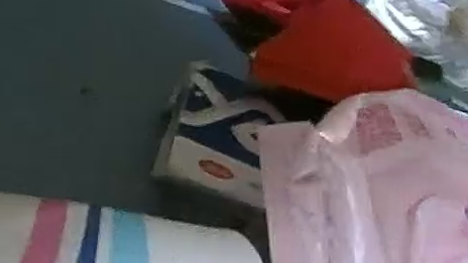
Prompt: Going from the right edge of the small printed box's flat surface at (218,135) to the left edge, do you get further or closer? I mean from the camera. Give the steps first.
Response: Normal (right, down, forward): (0.41, -0.56, -0.72)
Result: Closer

